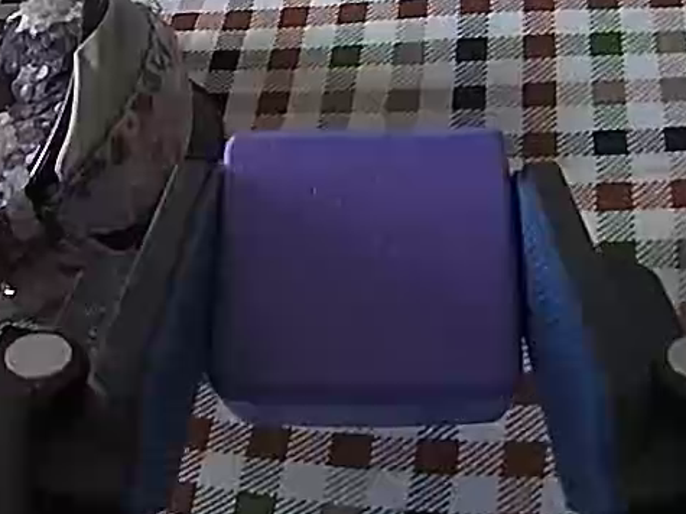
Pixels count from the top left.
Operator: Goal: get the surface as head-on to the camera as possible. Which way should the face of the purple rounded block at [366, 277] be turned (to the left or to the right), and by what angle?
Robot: Turn it to the right by 3 degrees.
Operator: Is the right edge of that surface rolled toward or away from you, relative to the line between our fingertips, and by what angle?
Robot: Toward me by 4 degrees.
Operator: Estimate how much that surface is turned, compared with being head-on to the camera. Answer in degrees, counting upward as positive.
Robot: 15
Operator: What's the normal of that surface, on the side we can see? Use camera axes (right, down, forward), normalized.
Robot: x=-0.08, y=-0.27, z=-0.96
